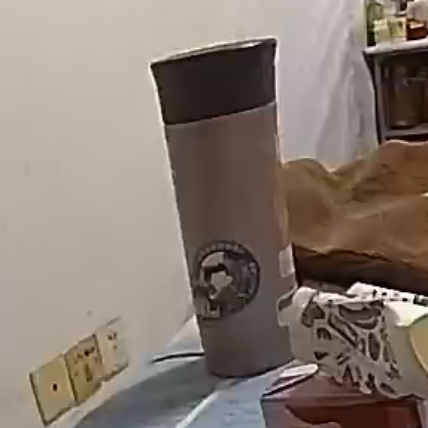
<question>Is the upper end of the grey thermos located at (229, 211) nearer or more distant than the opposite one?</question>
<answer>Nearer</answer>
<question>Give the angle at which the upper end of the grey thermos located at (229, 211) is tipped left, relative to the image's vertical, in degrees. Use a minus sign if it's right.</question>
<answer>6</answer>
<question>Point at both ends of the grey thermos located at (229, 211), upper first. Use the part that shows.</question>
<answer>(215, 46) and (252, 376)</answer>
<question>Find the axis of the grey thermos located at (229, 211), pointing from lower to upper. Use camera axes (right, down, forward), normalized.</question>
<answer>(-0.16, -0.97, -0.16)</answer>
